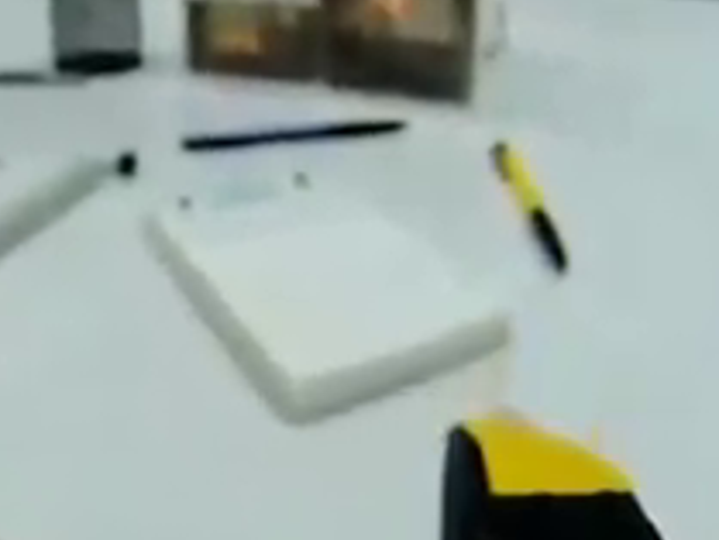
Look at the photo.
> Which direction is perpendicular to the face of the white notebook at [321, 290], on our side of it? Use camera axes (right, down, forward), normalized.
x=0.06, y=-0.86, z=-0.50
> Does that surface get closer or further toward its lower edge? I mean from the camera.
closer
